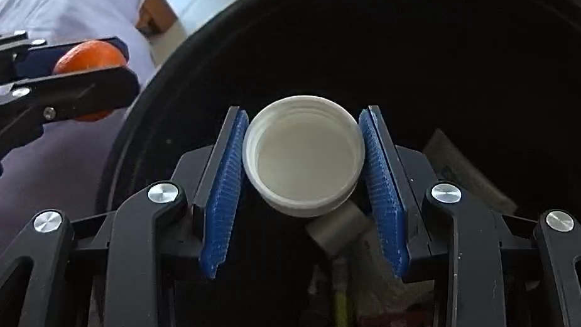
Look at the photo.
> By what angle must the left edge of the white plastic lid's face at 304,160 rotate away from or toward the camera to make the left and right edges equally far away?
turn it 4° away from the camera
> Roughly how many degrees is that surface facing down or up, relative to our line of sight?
7° up
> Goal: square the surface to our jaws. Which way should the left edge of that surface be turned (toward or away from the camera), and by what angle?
turn it 3° away from the camera
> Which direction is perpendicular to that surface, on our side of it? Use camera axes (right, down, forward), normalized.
x=0.04, y=-0.11, z=-0.99
